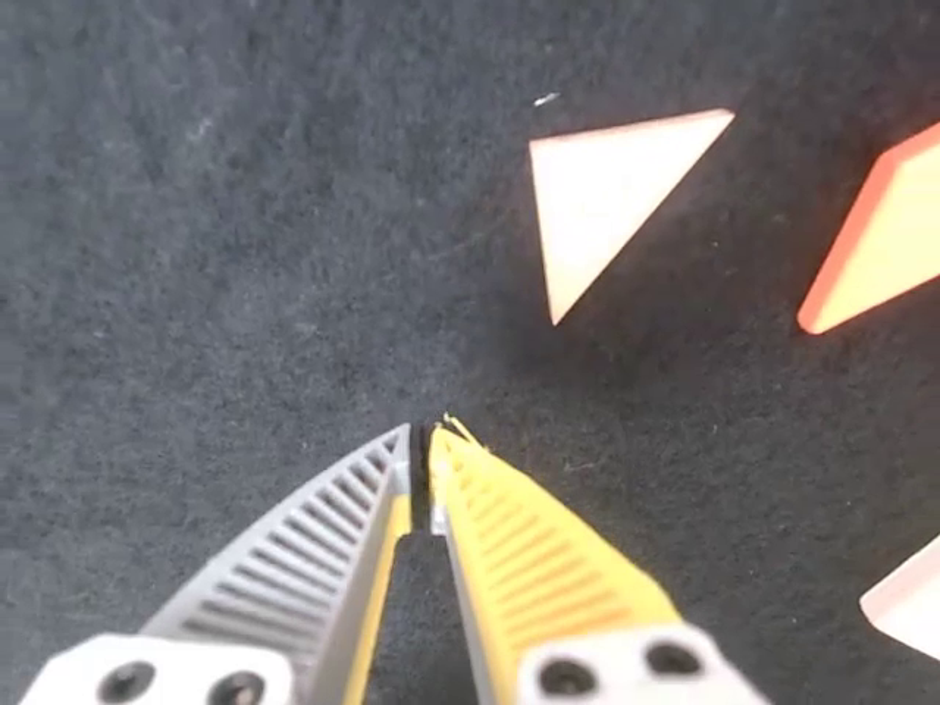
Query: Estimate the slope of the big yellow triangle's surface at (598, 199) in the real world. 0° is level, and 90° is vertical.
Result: 9°
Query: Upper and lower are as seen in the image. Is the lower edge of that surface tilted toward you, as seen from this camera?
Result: no
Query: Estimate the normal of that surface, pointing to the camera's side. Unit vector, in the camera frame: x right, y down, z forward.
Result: [-0.11, 0.56, -0.82]
